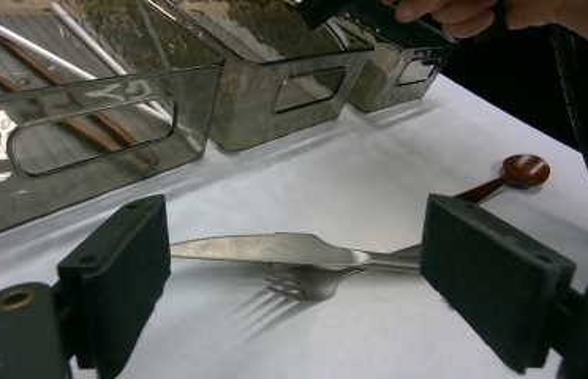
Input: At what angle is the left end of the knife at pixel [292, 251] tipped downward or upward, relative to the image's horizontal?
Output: upward by 4°
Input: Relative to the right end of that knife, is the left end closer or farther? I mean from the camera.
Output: closer
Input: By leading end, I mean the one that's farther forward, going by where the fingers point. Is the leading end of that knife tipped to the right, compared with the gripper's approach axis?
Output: yes
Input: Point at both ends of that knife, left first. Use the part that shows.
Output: [171, 242] and [419, 261]
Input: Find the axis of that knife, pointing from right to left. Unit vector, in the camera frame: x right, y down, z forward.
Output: [-0.91, -0.13, -0.40]
